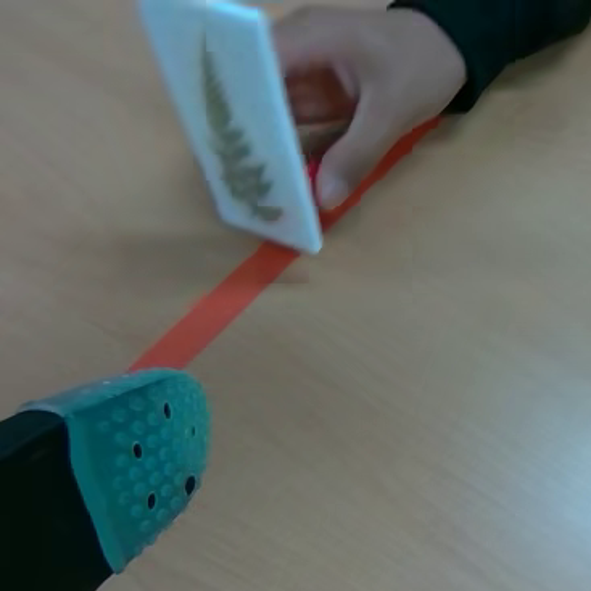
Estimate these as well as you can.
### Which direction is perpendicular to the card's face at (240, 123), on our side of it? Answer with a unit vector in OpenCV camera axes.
[-0.52, 0.67, -0.54]

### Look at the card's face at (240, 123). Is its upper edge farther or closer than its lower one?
Closer.

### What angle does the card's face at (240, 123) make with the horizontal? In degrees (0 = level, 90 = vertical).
79 degrees.

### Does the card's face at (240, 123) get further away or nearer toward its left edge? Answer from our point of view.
Further away.

